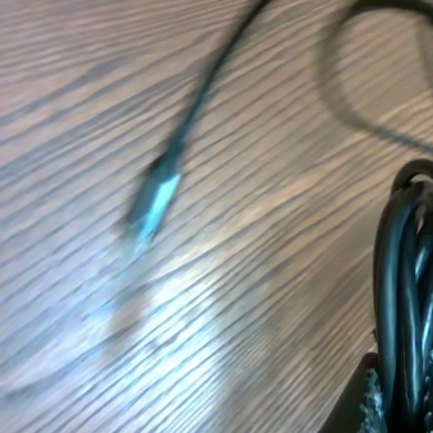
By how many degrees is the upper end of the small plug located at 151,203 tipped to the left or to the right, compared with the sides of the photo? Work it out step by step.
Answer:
Ends: upper 170,158; lower 131,250
Result: 23 degrees to the right
